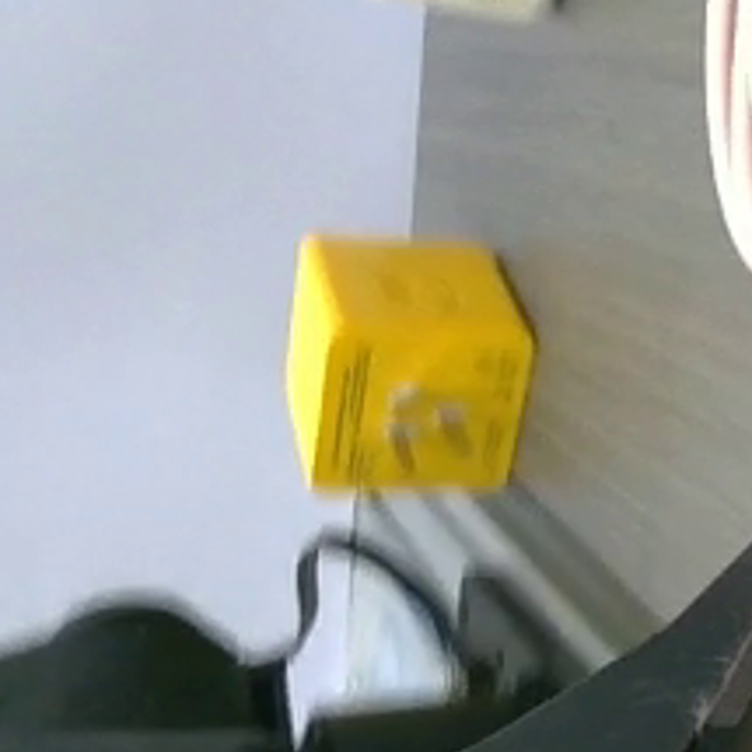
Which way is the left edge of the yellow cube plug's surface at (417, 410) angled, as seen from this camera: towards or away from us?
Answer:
Towards us.
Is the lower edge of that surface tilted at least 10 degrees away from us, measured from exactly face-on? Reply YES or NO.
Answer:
YES
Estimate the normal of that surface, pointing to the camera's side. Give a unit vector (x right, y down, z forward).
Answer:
[0.10, 0.45, -0.89]
